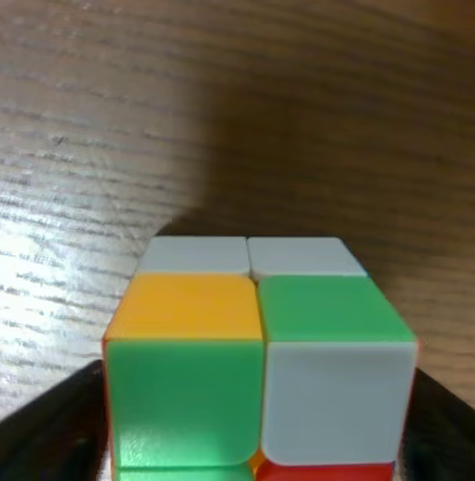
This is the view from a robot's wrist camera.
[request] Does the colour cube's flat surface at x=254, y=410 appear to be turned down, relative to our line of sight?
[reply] Yep.
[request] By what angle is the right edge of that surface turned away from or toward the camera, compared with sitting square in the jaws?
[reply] 4° away.
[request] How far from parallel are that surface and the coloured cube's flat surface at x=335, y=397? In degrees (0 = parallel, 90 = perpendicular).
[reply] 0°.
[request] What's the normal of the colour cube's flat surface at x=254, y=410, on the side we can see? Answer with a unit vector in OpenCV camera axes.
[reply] x=0.02, y=0.31, z=-0.95
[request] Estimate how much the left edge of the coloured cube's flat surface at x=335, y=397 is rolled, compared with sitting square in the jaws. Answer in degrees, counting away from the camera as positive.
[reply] -4
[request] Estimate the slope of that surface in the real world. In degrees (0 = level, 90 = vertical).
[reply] 1°.
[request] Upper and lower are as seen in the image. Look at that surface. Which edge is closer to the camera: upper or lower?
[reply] Upper.
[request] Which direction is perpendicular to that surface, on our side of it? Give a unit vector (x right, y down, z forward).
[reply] x=0.02, y=0.31, z=-0.95
